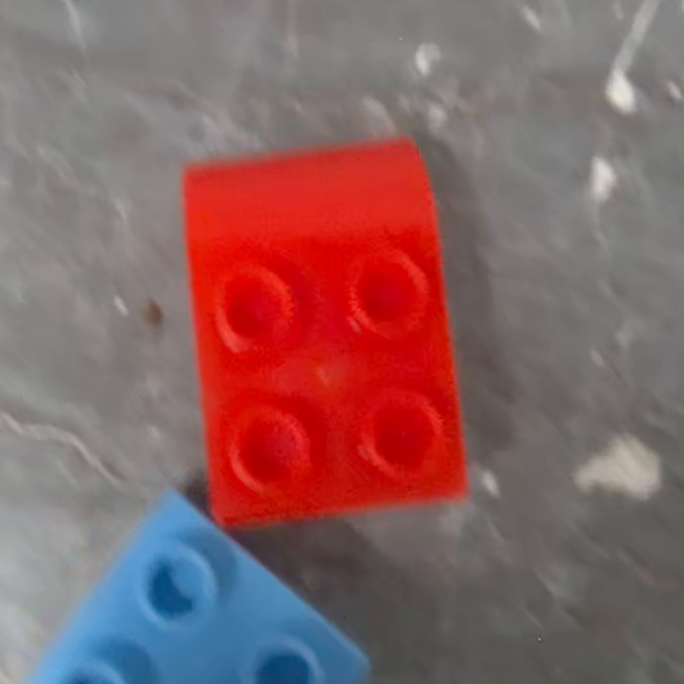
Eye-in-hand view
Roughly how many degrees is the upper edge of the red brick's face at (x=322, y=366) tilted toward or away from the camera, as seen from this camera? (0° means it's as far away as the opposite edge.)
5 deg away.
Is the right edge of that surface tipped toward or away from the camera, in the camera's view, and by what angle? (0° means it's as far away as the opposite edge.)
3 deg away.
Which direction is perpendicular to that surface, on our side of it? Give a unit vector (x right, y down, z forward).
x=0.08, y=-0.11, z=-0.99
